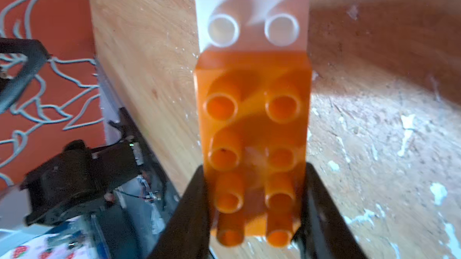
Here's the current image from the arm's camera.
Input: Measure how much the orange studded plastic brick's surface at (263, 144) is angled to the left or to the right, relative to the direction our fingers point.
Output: Left by 1°
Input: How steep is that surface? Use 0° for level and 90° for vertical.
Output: 46°
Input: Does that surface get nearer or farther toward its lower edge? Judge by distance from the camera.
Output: Farther
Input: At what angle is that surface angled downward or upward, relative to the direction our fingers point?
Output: Up by 11°
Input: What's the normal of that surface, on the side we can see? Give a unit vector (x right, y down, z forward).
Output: (-0.11, 0.58, -0.81)
